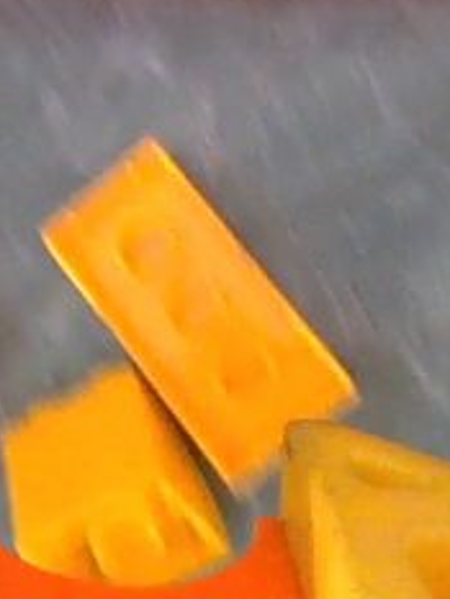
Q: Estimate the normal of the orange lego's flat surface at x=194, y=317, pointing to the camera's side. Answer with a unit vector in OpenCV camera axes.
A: (-0.12, 0.01, -0.99)
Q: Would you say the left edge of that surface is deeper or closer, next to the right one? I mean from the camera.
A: deeper
